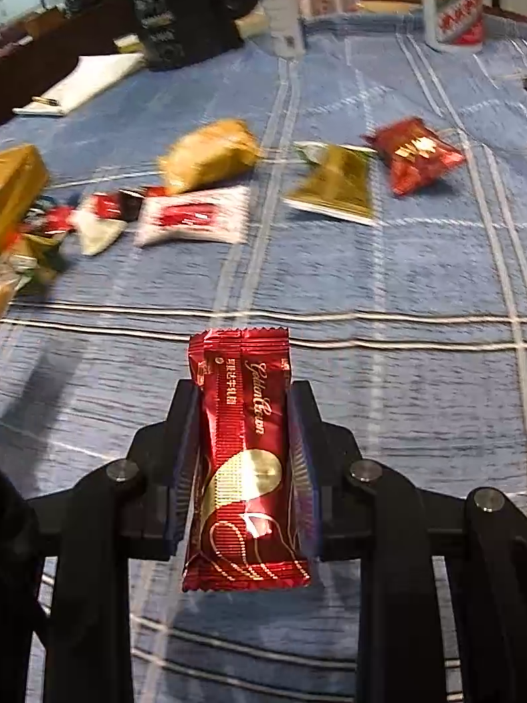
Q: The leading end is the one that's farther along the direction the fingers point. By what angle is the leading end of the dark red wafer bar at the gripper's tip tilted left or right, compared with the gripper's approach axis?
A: 0 deg.
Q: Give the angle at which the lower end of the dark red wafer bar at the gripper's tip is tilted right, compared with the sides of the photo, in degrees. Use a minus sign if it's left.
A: 0
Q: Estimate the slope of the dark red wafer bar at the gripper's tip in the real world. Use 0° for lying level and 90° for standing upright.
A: 4 deg.
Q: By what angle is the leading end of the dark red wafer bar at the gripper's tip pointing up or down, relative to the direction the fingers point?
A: 30 deg up.
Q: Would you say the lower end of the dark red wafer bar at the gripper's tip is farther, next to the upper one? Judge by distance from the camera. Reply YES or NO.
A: NO
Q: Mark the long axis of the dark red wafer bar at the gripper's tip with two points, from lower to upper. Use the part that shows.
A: <243, 590> and <242, 328>
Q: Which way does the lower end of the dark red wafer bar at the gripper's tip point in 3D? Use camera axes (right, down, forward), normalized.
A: [0.03, 0.81, -0.58]
